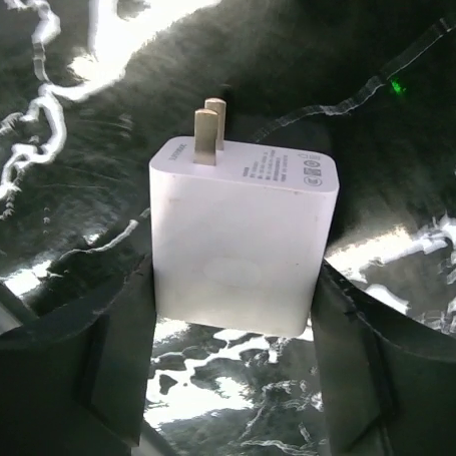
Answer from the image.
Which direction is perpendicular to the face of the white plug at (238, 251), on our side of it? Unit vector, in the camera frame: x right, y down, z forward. (-0.14, 0.50, -0.85)
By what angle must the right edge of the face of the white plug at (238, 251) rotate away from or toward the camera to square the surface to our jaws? turn it 6° away from the camera
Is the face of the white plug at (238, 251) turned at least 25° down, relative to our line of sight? yep
